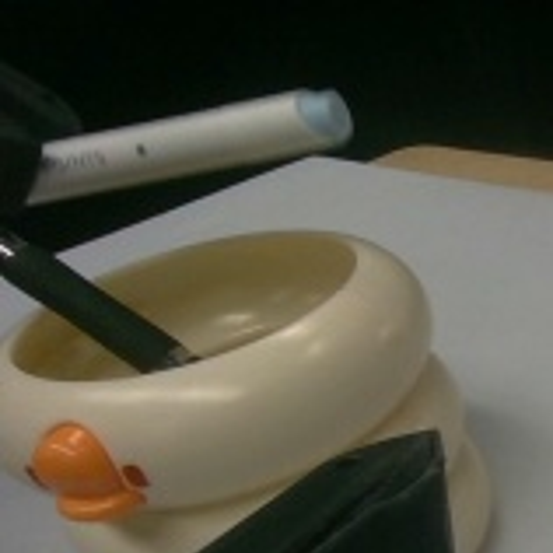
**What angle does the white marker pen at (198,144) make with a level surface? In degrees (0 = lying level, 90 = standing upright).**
6°

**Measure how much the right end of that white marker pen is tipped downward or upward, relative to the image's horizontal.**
11° upward

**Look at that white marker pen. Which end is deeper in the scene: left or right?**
the left end

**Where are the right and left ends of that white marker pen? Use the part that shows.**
(348,112) and (16,179)

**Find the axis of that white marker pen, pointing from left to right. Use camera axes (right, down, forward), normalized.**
x=0.79, y=-0.20, z=-0.58

